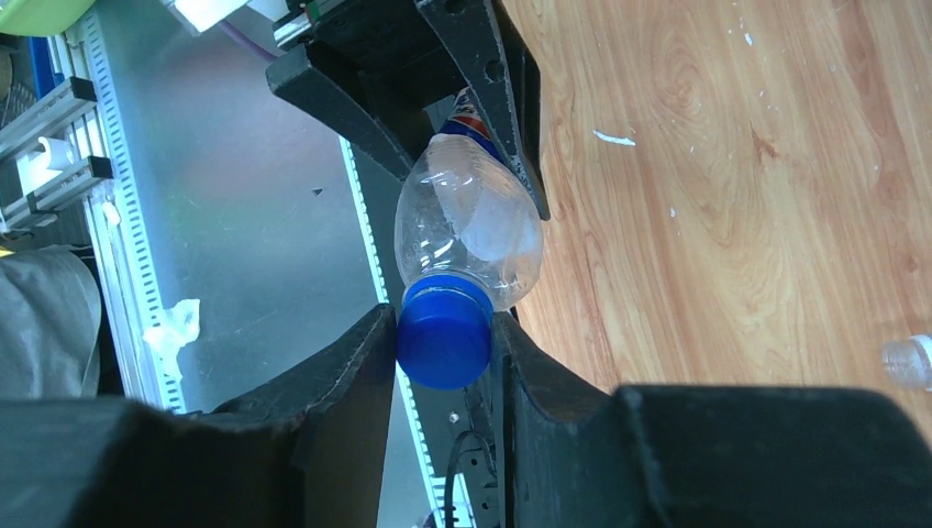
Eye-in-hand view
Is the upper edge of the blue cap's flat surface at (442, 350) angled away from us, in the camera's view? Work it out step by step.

Normal (right, down, forward): (-0.06, 0.34, -0.94)
Result: nope

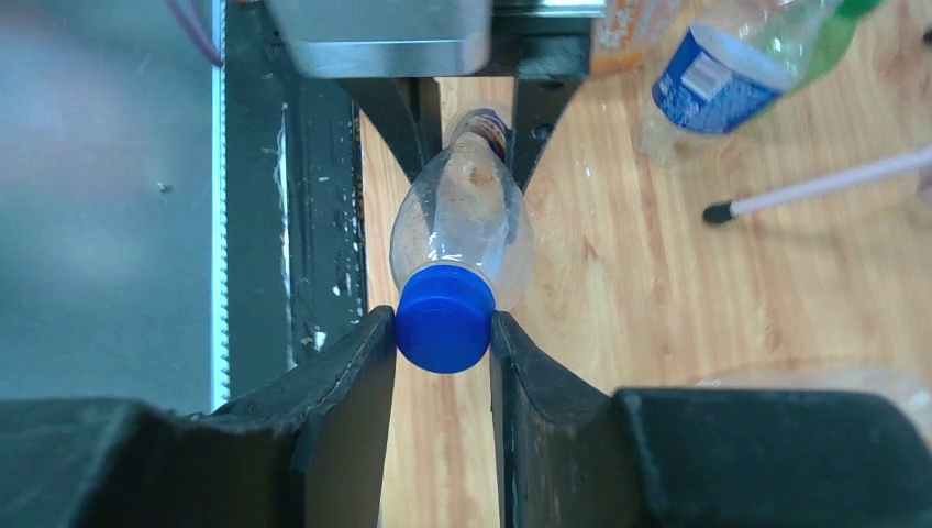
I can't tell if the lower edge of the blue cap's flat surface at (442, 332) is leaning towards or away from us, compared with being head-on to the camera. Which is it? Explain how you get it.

Normal (right, down, forward): (0.00, 0.43, -0.90)
Result: away

